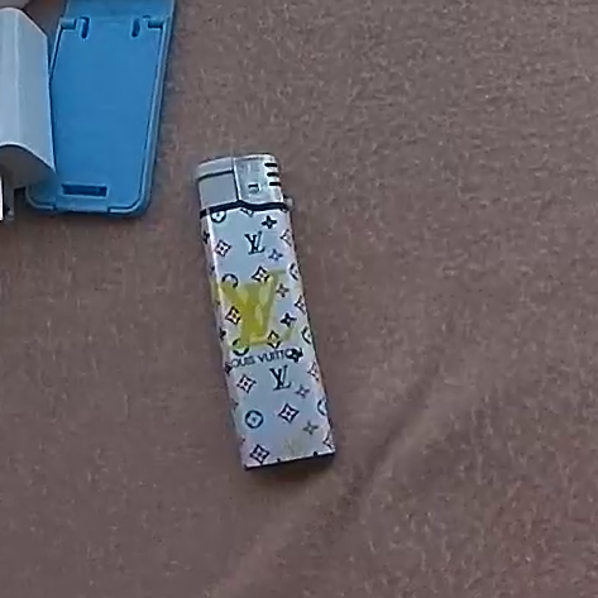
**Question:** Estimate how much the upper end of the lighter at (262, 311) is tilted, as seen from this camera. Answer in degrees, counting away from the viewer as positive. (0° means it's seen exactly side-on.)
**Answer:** 13

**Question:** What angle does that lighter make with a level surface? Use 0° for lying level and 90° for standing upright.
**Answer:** 0 degrees

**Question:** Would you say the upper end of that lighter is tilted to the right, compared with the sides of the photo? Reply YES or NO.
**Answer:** NO

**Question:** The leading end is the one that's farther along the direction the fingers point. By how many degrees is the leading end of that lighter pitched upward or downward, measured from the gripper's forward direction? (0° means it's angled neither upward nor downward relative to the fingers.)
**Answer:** 42 degrees up

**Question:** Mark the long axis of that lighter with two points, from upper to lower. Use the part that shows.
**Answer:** (239, 155) and (288, 466)

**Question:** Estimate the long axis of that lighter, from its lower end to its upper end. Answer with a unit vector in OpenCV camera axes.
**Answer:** x=-0.16, y=-0.96, z=0.23

